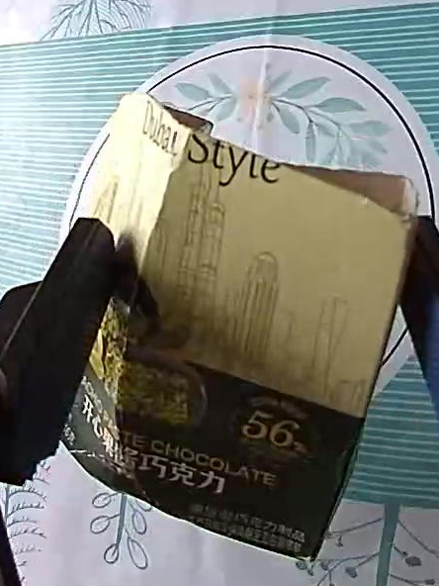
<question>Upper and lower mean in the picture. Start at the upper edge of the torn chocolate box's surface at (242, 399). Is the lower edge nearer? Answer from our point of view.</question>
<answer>nope</answer>
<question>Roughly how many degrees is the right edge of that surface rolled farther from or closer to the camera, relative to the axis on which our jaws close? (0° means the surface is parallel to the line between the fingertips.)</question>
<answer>closer by 9°</answer>
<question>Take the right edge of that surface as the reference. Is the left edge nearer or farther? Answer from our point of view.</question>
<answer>farther</answer>
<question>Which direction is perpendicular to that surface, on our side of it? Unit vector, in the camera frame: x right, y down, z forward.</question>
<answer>[-0.21, 0.36, -0.91]</answer>
